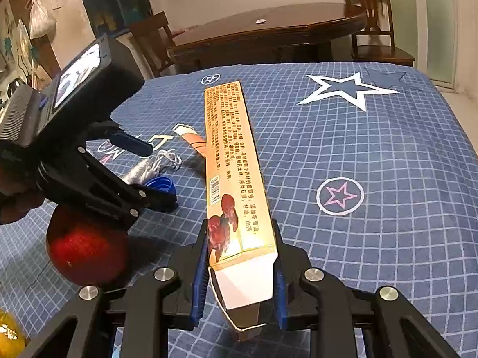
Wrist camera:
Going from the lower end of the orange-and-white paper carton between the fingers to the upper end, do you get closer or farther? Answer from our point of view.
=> Farther
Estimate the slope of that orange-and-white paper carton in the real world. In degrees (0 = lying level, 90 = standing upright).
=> 5°
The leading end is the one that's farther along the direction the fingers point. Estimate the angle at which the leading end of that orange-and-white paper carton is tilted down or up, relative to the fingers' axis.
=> 28° up
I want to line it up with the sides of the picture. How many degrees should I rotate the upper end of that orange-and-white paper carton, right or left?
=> Turn it 6° right
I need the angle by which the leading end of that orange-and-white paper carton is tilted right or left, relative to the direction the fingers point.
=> 6° left
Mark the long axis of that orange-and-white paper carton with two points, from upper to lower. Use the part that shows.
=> (225, 82) and (250, 317)
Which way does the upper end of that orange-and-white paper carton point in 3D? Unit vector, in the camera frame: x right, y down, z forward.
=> [-0.09, -0.72, 0.68]
